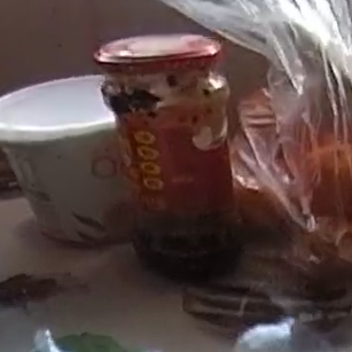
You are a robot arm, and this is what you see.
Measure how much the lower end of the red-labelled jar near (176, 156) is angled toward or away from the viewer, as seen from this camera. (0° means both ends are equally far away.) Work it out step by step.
Ends: lower (190, 281); upper (156, 34)
Axis, upper to lower (right, down, forward): x=0.08, y=0.92, z=0.38
Result: 22 deg away from the viewer
